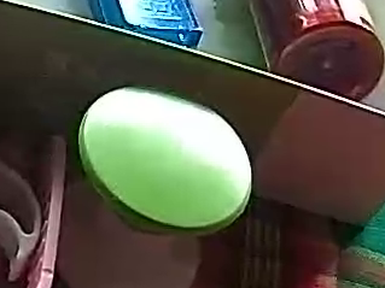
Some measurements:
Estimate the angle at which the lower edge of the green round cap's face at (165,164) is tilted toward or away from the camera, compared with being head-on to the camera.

toward by 40°

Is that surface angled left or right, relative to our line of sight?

right

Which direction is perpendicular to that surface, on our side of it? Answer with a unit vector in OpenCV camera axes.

(0.34, -0.63, -0.69)

